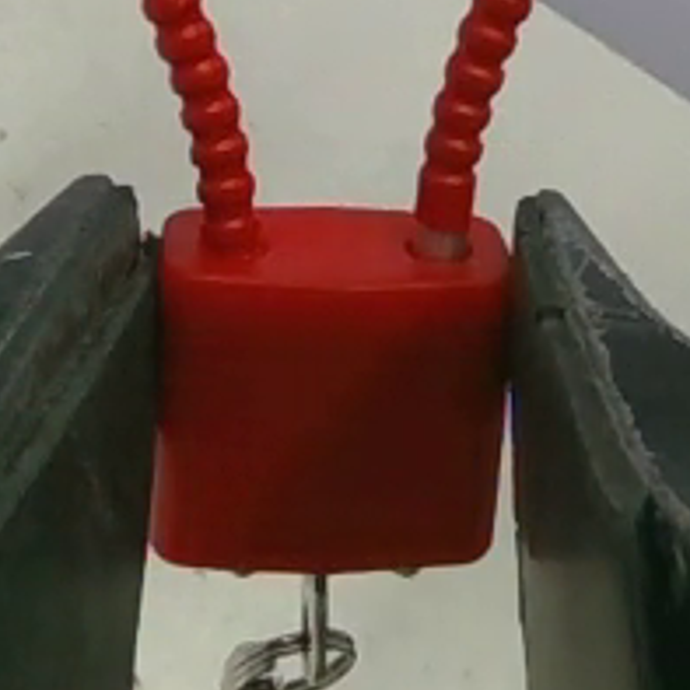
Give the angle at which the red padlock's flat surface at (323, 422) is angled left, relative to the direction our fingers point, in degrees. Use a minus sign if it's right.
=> -13
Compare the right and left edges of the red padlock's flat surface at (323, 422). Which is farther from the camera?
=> right
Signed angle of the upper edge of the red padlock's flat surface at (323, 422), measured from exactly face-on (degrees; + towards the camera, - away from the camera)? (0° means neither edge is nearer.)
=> 31
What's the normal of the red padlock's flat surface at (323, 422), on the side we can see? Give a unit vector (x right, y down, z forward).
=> (0.15, 0.46, -0.87)
